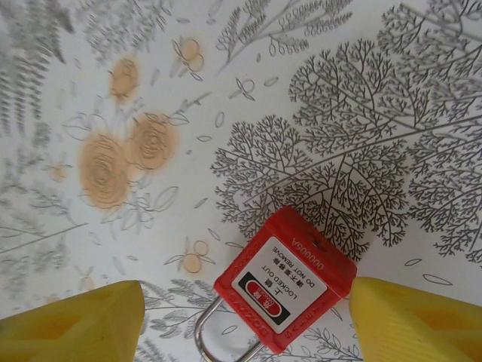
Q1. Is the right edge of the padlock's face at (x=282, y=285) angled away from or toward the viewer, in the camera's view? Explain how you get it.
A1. Normal (right, down, forward): [-0.43, 0.11, -0.89]
Result: toward

